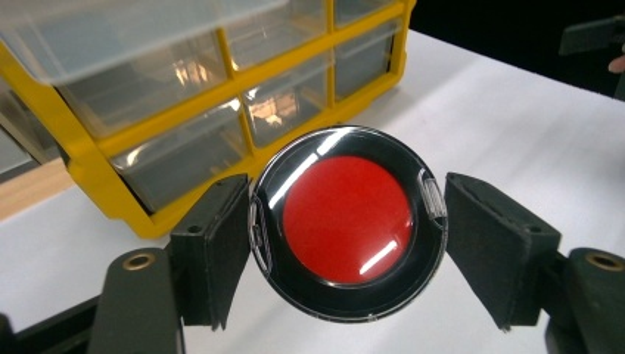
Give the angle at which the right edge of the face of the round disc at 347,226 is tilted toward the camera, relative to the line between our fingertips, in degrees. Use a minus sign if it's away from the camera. 0
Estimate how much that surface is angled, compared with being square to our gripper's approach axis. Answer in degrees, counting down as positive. -34
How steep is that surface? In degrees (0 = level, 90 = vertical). 26°.
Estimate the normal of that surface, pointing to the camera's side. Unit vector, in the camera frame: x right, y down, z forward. (0.00, -0.27, -0.96)
